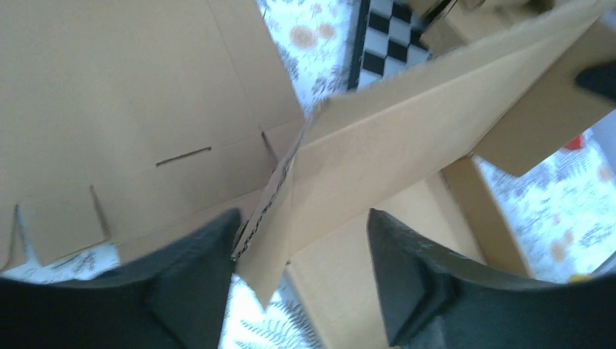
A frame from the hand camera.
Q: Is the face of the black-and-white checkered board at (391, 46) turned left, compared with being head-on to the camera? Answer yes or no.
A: No.
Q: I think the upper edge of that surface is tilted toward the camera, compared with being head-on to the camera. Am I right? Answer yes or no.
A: No.
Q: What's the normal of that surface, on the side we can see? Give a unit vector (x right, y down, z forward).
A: [0.31, -0.22, -0.93]
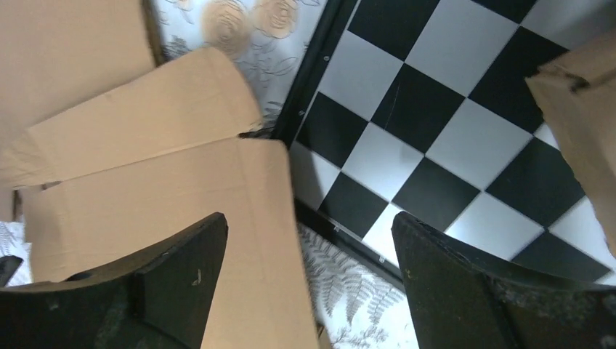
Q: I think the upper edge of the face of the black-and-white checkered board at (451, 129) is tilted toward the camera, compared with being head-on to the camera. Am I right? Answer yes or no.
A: Yes.
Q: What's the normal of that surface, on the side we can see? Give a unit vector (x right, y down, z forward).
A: [-0.41, 0.35, -0.84]
